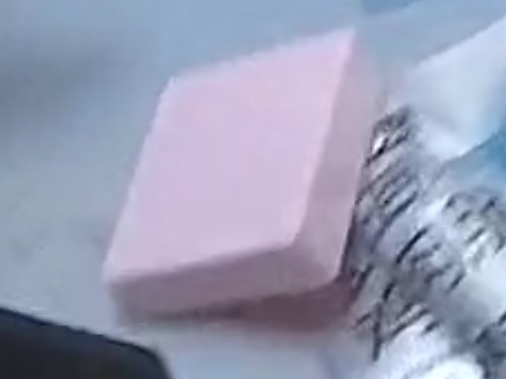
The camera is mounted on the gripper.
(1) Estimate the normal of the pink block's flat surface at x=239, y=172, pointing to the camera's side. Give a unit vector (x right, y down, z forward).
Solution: x=-0.60, y=-0.53, z=-0.60
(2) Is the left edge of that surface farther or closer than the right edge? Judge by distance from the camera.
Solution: Farther
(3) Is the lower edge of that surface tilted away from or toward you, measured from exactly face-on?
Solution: Toward me
